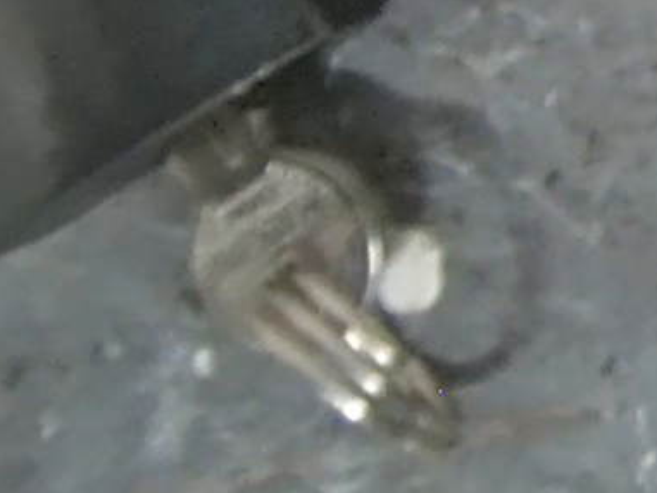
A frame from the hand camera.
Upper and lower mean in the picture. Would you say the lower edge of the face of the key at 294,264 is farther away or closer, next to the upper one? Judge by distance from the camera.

Farther away

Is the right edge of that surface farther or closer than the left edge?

Closer

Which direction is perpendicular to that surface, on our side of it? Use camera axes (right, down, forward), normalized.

[-0.41, 0.59, -0.70]

